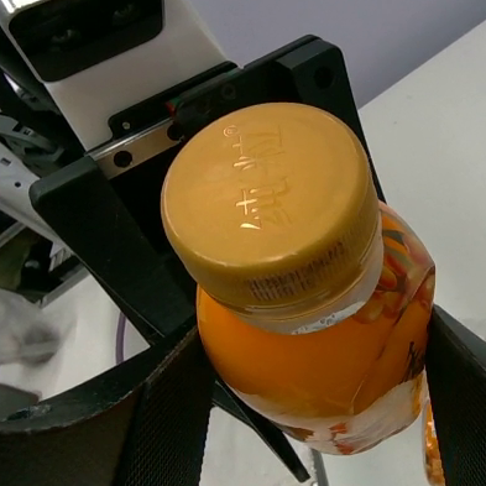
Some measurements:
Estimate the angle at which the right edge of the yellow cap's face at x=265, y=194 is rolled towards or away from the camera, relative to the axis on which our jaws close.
10 degrees towards

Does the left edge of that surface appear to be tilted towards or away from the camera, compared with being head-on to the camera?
away

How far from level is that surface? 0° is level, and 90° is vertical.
22 degrees

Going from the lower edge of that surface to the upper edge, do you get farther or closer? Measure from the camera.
farther

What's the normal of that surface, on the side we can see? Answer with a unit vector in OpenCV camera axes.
[-0.31, -0.54, -0.78]

